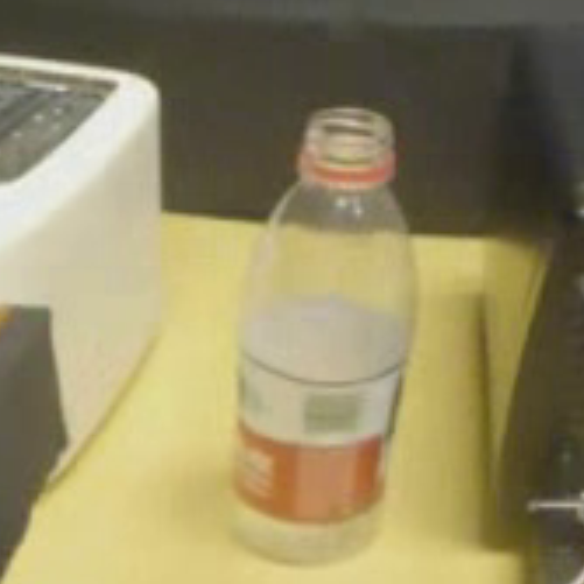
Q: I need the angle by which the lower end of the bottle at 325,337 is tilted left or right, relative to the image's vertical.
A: left by 5°
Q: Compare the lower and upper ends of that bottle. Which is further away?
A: the lower end
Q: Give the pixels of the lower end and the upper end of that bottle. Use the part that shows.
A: 301,562 and 344,108
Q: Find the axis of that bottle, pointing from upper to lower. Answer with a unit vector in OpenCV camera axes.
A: (-0.06, 0.90, 0.44)
